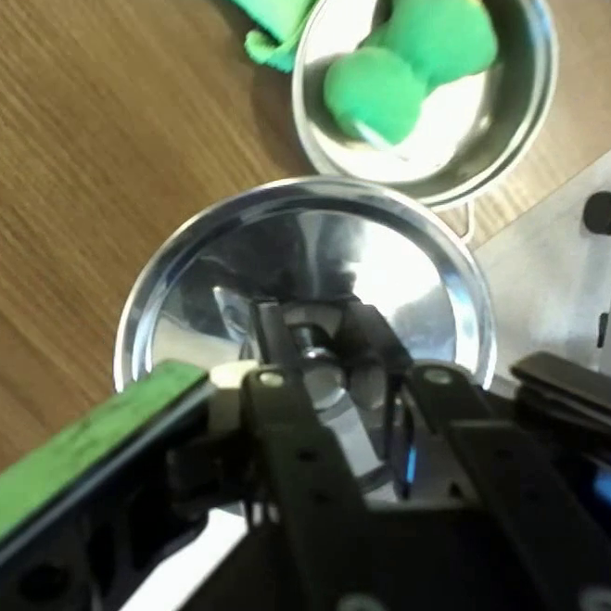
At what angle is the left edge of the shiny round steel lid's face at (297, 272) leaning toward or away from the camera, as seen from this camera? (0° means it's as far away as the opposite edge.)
toward the camera by 8 degrees

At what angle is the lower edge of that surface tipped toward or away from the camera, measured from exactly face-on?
away from the camera by 16 degrees

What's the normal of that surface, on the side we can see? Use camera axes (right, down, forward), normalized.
[0.14, 0.32, -0.94]

